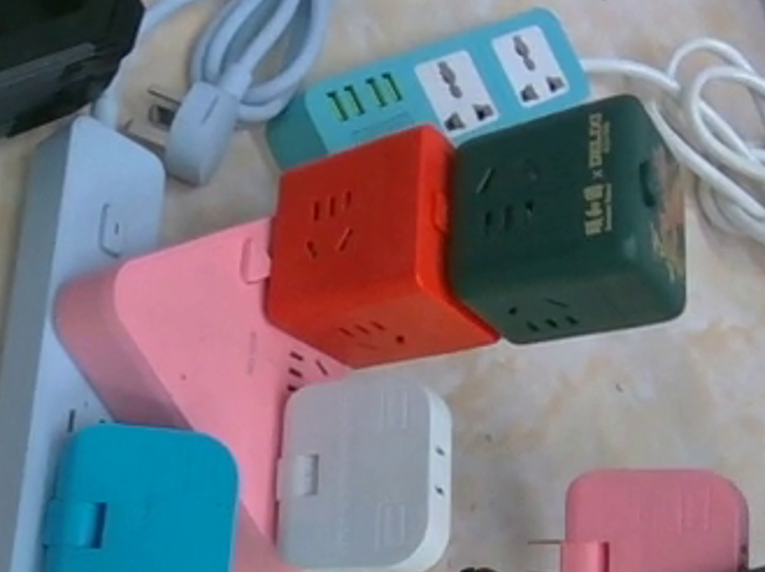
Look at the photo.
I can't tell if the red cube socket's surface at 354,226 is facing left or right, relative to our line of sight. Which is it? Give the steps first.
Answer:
Normal (right, down, forward): [-0.49, -0.35, -0.79]
Result: Left.
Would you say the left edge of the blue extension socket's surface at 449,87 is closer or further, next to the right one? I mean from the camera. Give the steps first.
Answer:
Normal (right, down, forward): [0.57, -0.34, -0.75]
Result: Closer.
